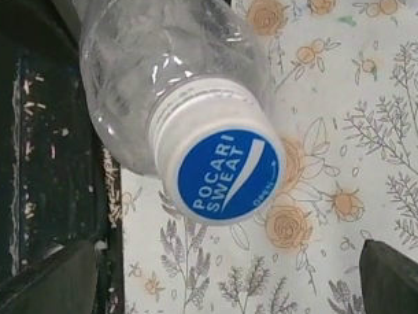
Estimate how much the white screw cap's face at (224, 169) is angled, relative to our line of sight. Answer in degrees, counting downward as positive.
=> 30
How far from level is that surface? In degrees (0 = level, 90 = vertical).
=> 56°
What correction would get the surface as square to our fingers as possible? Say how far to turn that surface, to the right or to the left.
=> turn it left by 16°
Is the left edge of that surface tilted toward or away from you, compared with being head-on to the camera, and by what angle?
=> toward by 17°
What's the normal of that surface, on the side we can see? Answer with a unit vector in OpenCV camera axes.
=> [0.23, 0.47, -0.85]
